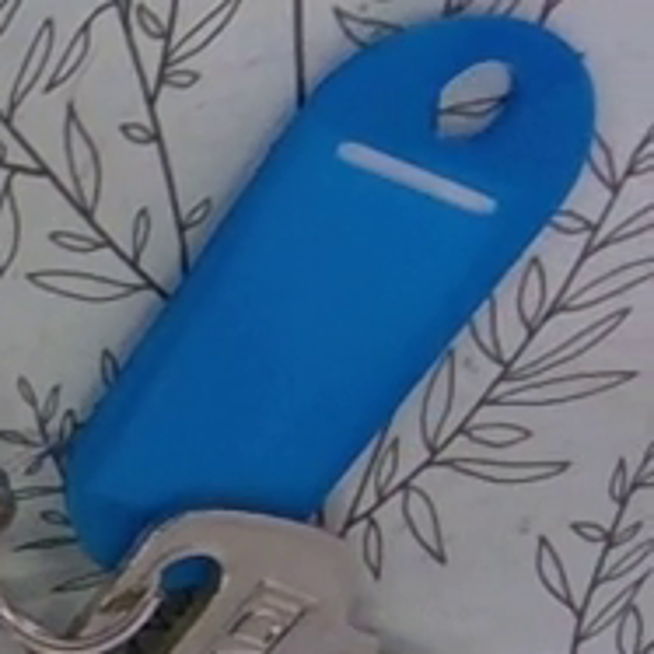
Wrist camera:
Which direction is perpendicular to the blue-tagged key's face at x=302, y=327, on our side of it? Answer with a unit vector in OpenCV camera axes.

x=0.44, y=0.32, z=-0.84

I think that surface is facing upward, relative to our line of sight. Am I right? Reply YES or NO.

NO

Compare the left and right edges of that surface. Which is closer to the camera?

The left edge

